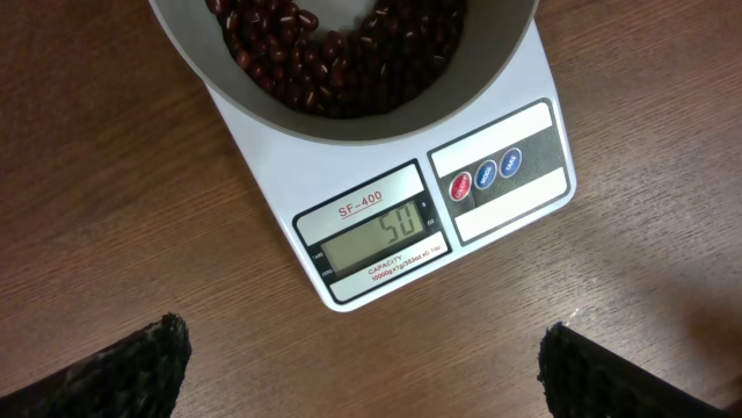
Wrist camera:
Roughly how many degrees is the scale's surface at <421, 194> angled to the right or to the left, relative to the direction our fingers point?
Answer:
10 deg to the right.
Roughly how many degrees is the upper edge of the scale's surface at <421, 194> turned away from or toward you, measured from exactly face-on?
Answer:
15 deg toward me.
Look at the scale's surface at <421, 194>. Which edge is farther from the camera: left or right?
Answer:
The right edge.
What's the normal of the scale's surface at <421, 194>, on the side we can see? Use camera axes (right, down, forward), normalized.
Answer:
[0.17, 0.28, -0.95]
